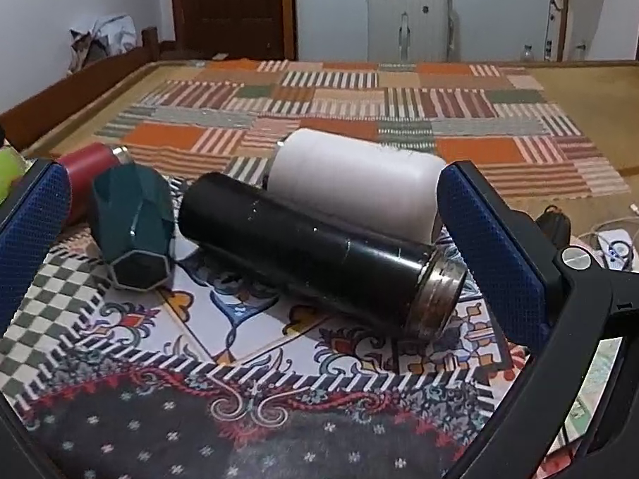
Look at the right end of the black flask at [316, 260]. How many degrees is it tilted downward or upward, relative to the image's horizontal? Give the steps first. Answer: Ends: right [452, 311]; left [183, 195]
Result: 23 degrees down
